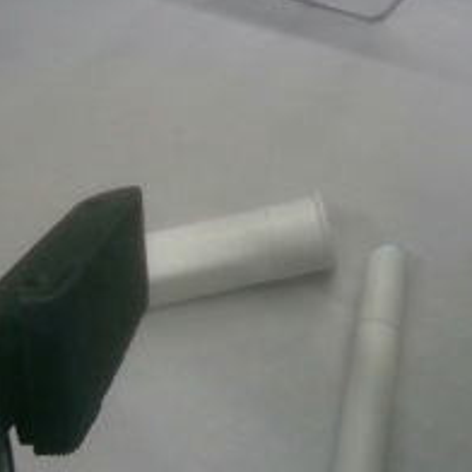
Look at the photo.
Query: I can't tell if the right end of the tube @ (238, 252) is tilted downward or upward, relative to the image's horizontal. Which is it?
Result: Up
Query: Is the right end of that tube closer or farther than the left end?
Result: Closer
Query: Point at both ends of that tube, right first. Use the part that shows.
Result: (330, 233) and (143, 271)
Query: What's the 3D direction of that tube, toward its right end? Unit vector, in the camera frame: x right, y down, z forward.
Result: [0.97, -0.20, -0.14]
